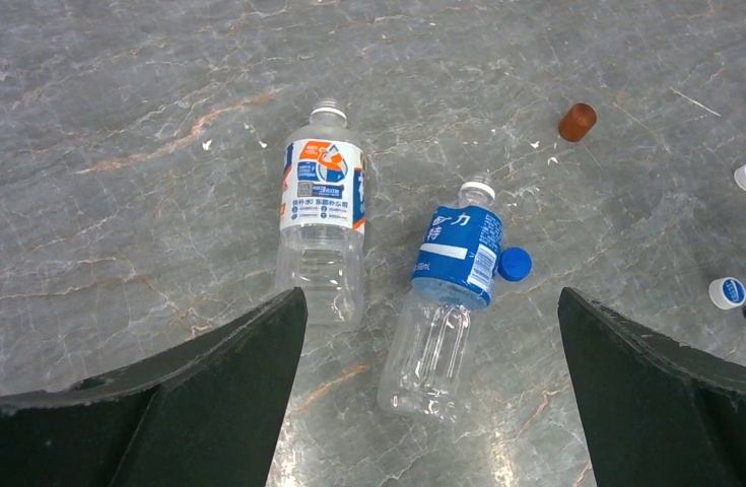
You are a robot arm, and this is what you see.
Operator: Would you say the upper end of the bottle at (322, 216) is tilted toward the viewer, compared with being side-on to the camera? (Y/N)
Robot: N
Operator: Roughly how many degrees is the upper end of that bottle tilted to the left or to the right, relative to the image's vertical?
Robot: 1° to the right
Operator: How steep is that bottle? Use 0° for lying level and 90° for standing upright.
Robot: 3°
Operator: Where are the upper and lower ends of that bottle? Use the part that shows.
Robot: (325, 98) and (320, 330)
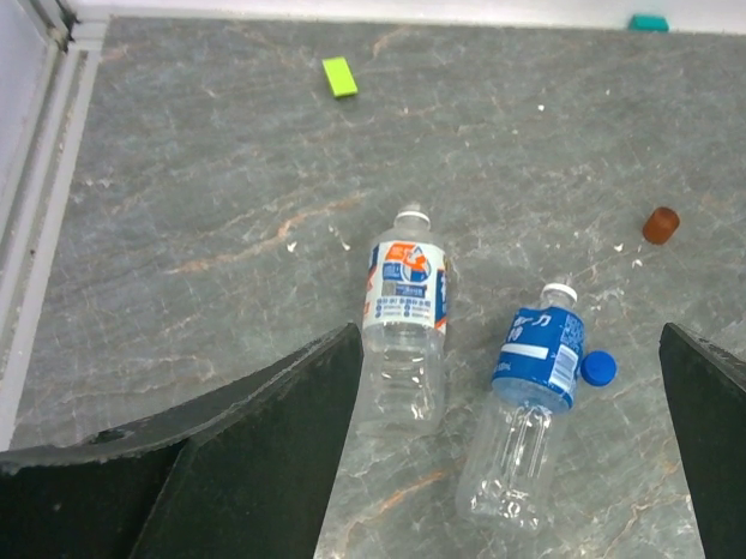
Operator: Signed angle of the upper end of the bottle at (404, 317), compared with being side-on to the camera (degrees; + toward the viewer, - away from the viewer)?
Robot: -23
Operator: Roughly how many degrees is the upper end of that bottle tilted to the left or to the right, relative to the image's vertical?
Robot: 5° to the right
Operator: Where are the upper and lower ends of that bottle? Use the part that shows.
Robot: (414, 204) and (395, 434)
